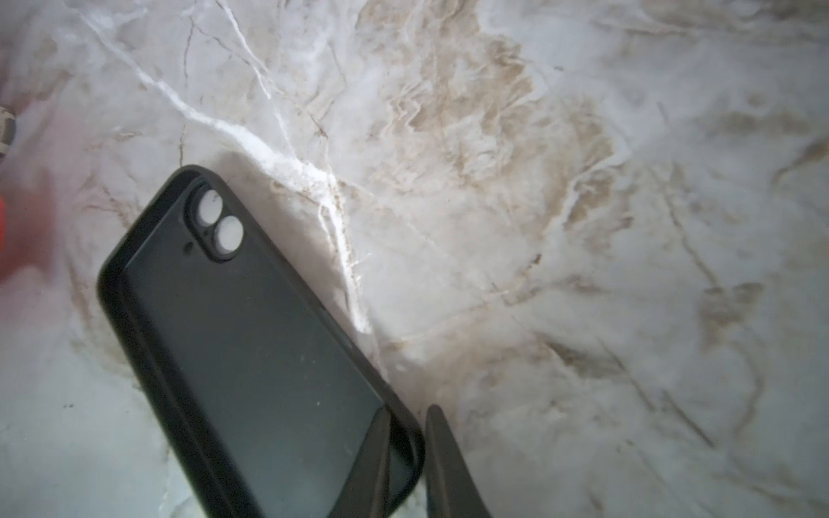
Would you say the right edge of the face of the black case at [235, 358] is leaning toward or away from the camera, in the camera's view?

Toward the camera.

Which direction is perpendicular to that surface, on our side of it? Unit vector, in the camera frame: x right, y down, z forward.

(-0.23, -0.15, -0.96)

